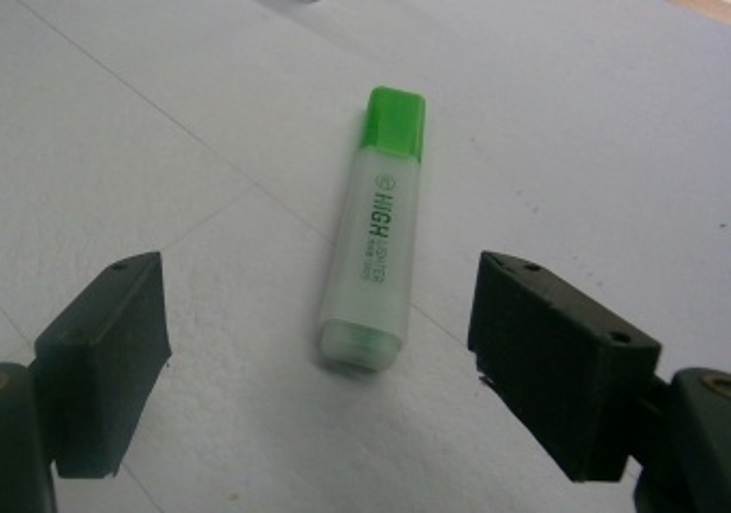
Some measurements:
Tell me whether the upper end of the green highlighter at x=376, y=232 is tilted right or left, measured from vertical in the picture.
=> Right
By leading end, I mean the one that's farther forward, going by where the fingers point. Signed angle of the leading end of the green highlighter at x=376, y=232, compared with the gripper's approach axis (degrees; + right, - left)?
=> 17
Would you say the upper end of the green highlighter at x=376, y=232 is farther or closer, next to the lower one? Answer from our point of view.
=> Farther
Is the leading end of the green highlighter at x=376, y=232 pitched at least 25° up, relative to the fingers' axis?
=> Yes
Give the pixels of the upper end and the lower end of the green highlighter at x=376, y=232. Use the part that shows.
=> x=398, y=88 and x=355, y=370
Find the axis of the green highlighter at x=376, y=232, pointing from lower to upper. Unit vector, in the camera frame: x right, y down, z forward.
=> x=0.13, y=-0.79, z=0.59
